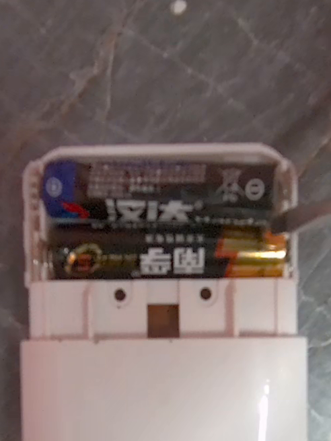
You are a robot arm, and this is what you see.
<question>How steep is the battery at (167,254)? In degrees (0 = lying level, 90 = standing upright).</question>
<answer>0 deg.</answer>
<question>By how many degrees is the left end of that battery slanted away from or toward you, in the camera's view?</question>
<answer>0 deg.</answer>
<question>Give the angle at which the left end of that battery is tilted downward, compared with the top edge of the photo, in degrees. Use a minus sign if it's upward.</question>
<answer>1</answer>
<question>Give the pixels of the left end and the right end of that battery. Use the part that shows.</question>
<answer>(49,256) and (286,252)</answer>
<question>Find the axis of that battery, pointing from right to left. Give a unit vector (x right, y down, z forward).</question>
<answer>x=-1.00, y=0.02, z=0.00</answer>
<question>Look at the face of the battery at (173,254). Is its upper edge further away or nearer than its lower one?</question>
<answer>Further away.</answer>
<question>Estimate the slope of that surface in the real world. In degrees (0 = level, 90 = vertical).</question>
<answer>7 deg.</answer>
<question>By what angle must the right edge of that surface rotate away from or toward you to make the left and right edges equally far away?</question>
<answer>Turn it toward me by 1 deg.</answer>
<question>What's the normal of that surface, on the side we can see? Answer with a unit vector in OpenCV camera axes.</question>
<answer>x=0.00, y=-0.36, z=-0.93</answer>
